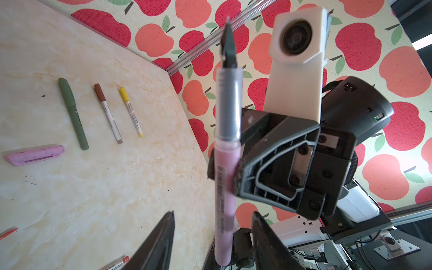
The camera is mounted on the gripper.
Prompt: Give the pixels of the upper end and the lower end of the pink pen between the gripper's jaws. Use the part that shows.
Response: <230, 21> and <222, 266>

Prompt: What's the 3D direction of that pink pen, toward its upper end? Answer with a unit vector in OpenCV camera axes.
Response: (0.01, -0.94, -0.34)

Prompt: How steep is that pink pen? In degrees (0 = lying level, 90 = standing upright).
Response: 30 degrees

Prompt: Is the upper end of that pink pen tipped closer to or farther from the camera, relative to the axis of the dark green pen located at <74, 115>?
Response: closer to the camera

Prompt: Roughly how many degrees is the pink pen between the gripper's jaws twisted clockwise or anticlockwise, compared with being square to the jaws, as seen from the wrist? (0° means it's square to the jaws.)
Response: 0 degrees

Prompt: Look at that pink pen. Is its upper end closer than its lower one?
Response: yes

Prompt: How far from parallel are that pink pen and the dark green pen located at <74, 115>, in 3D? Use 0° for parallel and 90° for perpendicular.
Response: 33 degrees

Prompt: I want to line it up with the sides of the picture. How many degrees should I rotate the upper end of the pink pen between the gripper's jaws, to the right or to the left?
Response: turn it to the left by 2 degrees

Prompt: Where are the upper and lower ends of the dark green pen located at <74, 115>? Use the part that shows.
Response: <61, 77> and <85, 149>

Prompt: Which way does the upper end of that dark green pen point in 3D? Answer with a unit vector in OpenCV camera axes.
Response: (-0.40, -0.92, 0.05)

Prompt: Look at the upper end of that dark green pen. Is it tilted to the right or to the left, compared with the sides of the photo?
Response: to the left

